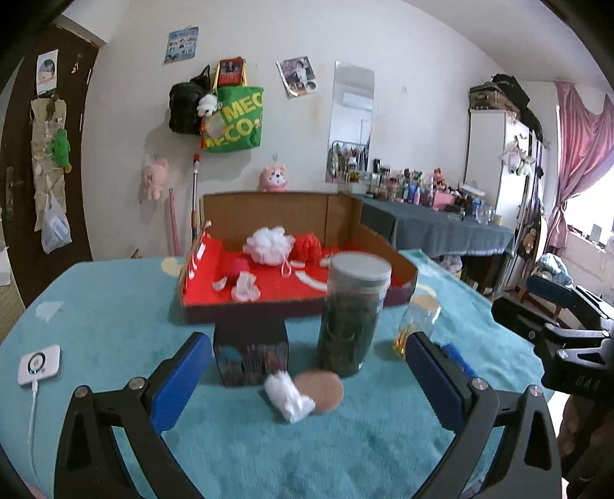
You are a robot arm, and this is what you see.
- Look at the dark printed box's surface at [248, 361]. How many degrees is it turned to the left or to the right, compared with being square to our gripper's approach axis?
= Right by 13°.
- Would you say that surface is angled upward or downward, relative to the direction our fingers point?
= Down.
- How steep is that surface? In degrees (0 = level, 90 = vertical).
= 89°.
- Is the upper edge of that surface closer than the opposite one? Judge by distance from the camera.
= Yes.
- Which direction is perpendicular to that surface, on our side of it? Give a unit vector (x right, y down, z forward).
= [0.23, 0.37, -0.90]
